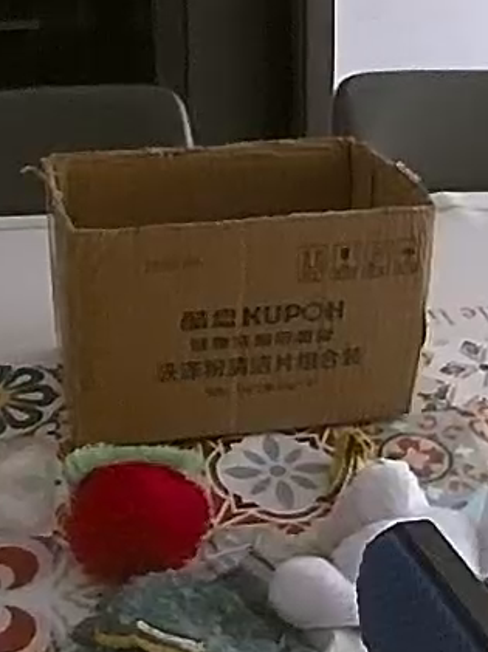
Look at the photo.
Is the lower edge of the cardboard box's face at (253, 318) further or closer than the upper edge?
Further.
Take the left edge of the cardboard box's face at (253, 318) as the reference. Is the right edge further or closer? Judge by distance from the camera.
Further.
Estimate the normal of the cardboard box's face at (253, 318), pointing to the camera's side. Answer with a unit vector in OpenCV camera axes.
[0.23, 0.48, -0.84]
